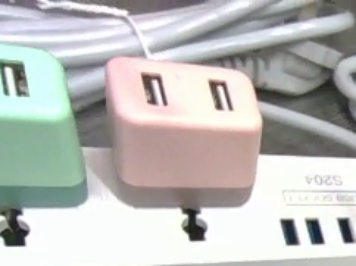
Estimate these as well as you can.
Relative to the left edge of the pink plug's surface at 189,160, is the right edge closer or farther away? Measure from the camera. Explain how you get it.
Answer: Normal (right, down, forward): [0.09, 0.74, -0.66]
Result: Farther away
